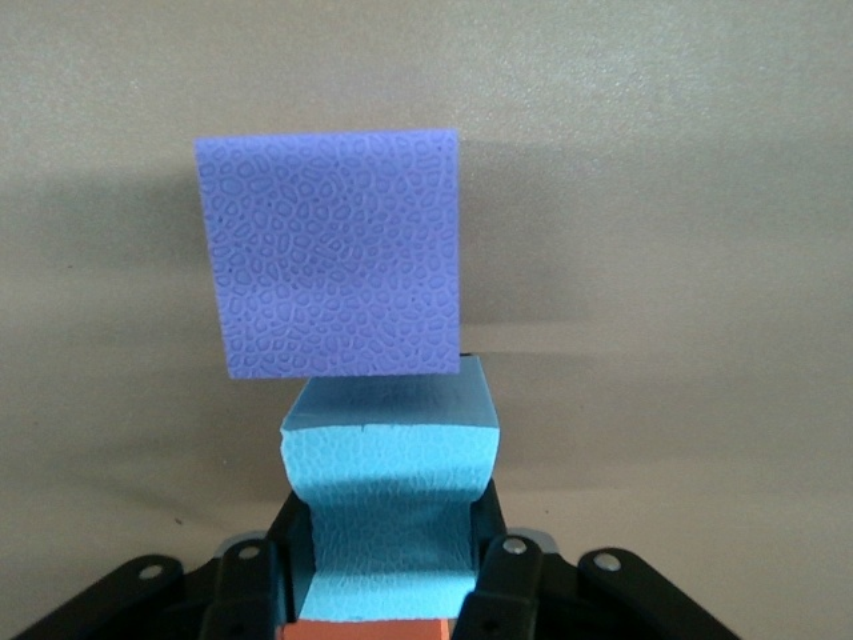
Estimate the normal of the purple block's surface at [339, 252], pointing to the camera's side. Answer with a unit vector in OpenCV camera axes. (-0.01, 0.32, -0.95)
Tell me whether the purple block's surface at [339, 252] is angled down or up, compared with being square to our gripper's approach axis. down
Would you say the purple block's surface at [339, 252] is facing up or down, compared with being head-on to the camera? down
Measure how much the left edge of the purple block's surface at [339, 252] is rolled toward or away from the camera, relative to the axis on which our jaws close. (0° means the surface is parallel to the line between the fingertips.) 1° away from the camera
